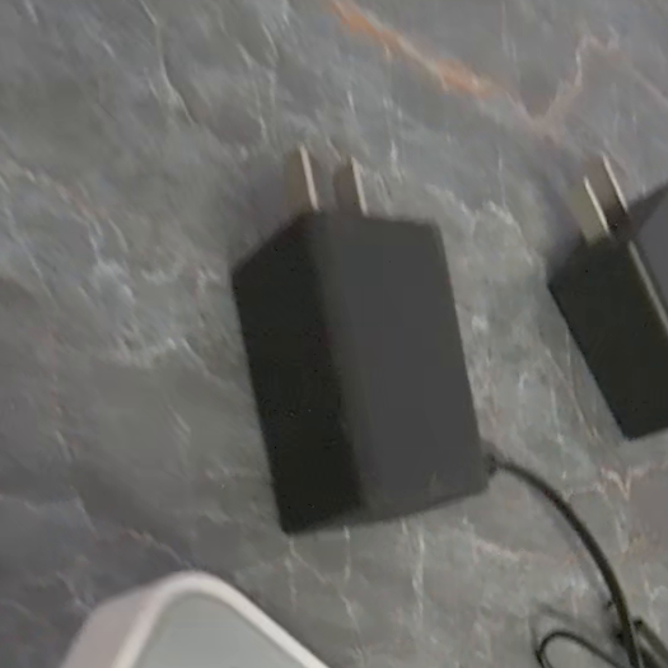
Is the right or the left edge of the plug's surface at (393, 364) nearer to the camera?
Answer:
the left edge
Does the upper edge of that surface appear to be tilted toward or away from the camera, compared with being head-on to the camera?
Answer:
away from the camera
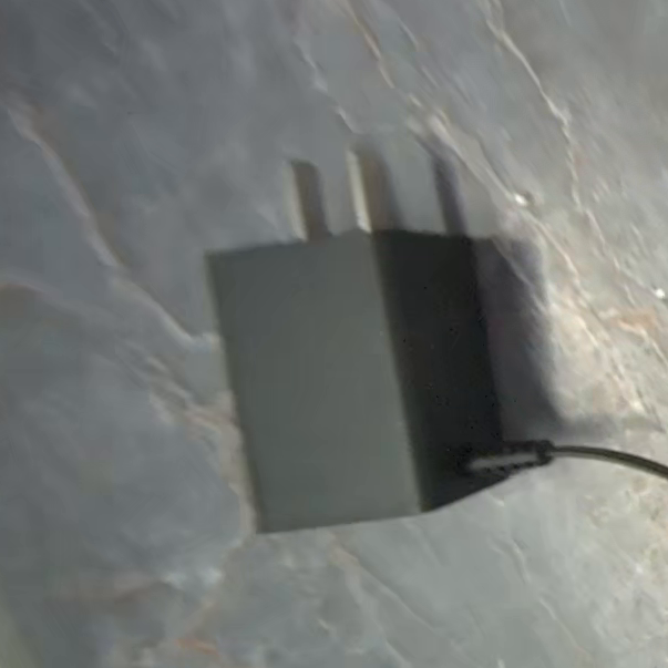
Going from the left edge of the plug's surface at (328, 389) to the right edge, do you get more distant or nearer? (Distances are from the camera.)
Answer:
nearer
